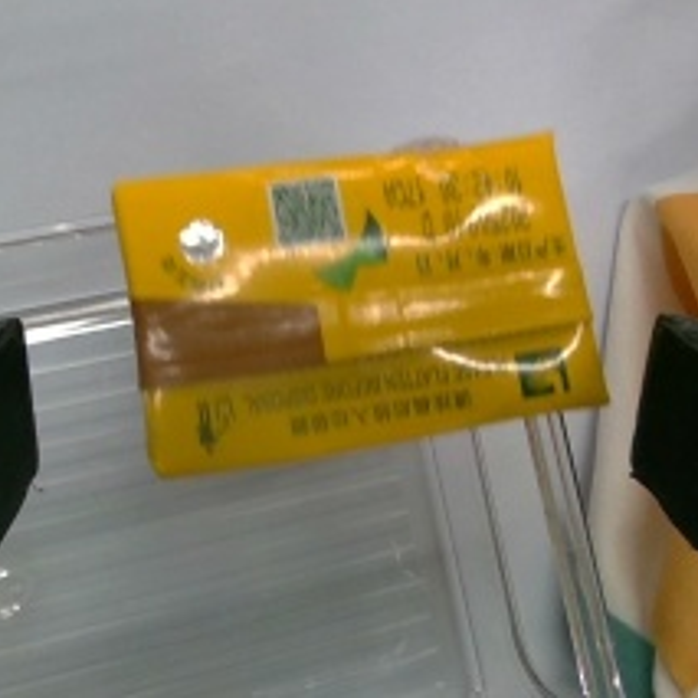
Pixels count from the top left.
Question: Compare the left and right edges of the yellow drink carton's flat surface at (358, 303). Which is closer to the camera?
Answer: Left

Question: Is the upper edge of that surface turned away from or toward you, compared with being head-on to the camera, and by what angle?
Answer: 4° away

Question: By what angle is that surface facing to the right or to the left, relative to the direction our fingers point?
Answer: 5° right

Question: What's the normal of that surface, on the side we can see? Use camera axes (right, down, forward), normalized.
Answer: x=0.20, y=0.00, z=-0.98

